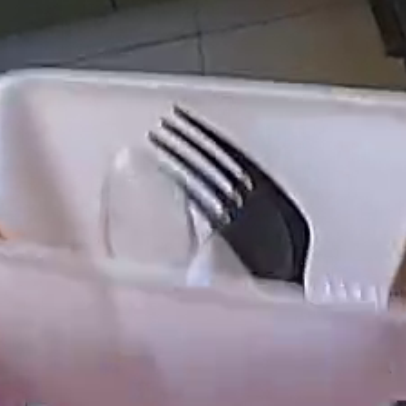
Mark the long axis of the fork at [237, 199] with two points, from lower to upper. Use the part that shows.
[307, 281] and [166, 116]
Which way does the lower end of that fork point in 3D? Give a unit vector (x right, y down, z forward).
[0.65, 0.76, 0.07]
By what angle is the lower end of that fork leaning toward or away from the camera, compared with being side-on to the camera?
5° away from the camera.
